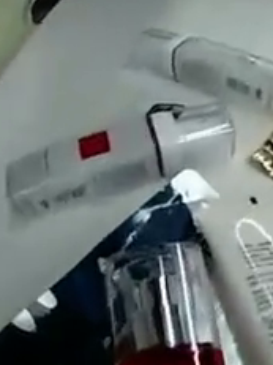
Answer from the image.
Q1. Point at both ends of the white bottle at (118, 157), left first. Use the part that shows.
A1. (8, 198) and (233, 127)

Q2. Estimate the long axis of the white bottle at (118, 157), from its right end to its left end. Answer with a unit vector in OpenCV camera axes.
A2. x=-0.96, y=0.29, z=-0.01

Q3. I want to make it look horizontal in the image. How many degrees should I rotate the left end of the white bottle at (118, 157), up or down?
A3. Turn it up by 18°

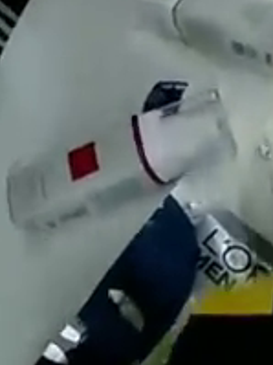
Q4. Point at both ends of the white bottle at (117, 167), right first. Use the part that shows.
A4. (229, 122) and (10, 214)

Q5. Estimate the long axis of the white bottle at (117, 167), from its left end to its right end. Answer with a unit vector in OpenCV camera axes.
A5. x=0.90, y=-0.36, z=-0.23

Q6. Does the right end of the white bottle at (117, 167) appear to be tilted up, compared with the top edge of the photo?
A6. Yes

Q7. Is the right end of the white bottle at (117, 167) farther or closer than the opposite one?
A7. Closer

